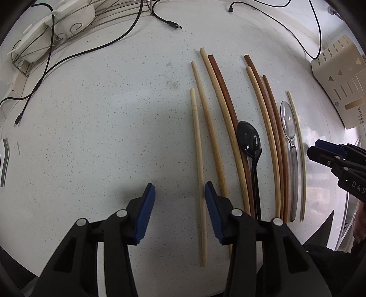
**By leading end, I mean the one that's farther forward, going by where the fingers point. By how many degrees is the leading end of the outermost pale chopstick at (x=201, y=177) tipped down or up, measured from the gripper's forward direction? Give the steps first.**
Ends: upper (x=192, y=87); lower (x=204, y=266)
Axis, lower to upper (right, down, forward): (-0.07, -0.99, 0.13)
Fingers: (-0.03, -0.23, 0.97)
Result: Up by 69°

